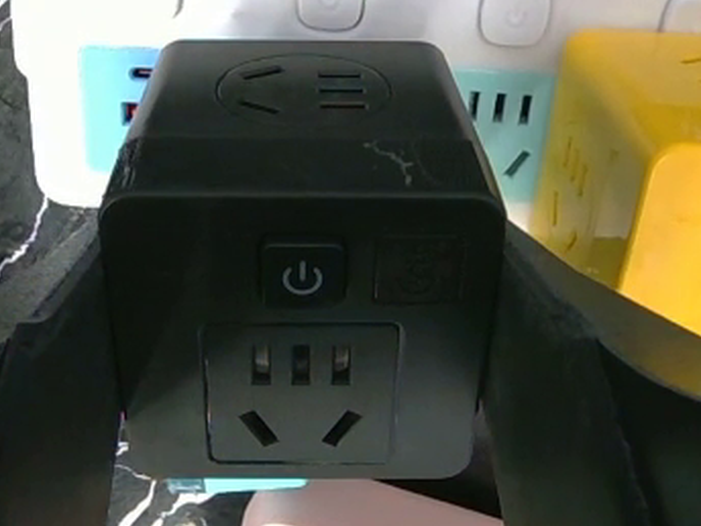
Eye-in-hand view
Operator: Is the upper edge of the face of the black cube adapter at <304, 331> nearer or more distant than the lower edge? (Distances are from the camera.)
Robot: Nearer.
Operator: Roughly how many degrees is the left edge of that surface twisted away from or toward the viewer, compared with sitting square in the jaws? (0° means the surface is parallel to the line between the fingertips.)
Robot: 0 degrees.
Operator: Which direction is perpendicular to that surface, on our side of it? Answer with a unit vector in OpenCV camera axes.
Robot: [0.04, 0.51, -0.86]
